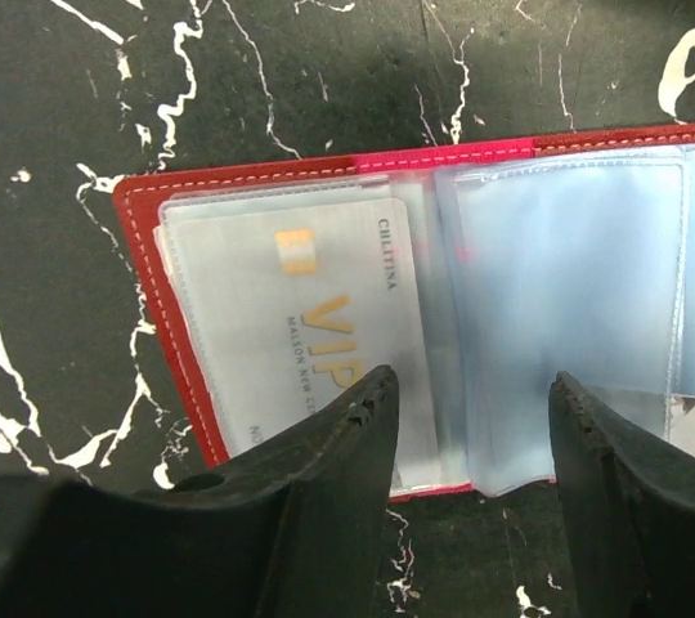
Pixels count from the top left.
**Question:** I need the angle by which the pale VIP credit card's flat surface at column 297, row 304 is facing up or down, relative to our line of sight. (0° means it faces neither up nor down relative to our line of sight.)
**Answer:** 22 degrees down

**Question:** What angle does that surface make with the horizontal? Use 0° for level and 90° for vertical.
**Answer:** 2 degrees

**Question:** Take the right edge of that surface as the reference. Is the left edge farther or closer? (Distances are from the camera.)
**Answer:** farther

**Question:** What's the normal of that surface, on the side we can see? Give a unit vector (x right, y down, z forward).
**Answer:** (-0.14, 0.37, -0.92)

